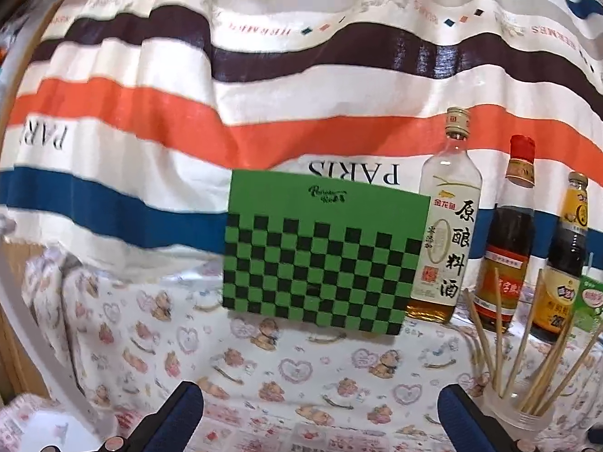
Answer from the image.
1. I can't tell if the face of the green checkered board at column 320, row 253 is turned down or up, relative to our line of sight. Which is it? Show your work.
Normal (right, down, forward): x=-0.13, y=0.08, z=-0.99
Result: Down
